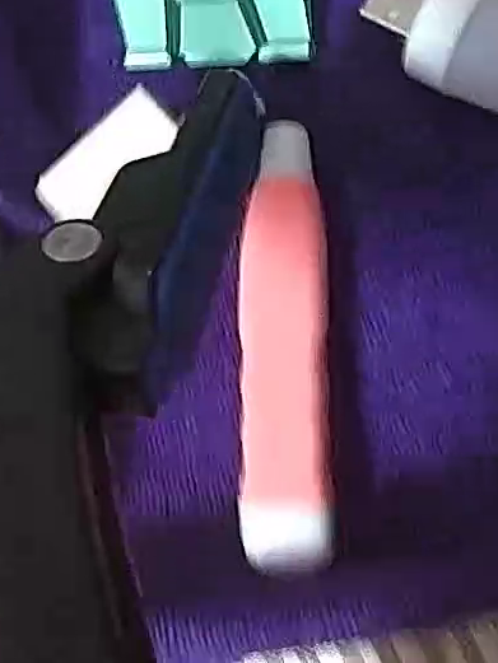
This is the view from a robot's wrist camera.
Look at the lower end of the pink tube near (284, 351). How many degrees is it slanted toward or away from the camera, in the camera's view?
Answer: 1 deg toward
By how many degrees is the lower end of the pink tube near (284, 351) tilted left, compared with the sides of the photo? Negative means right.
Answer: -1
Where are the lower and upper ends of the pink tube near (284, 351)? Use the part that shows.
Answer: (290, 575) and (285, 123)
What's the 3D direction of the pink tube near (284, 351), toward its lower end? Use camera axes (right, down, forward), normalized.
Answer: x=-0.03, y=1.00, z=-0.04
